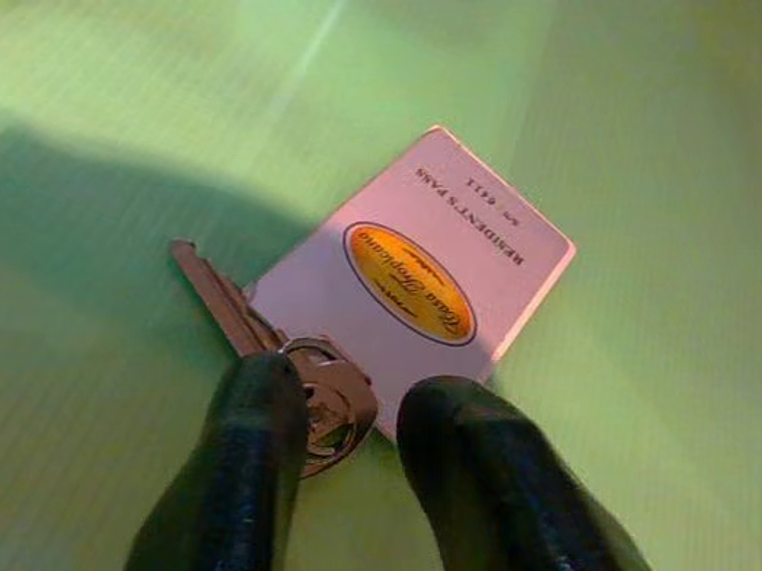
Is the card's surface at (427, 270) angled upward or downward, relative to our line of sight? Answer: up
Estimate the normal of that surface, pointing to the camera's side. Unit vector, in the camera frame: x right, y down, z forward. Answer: (0.46, -0.46, -0.76)
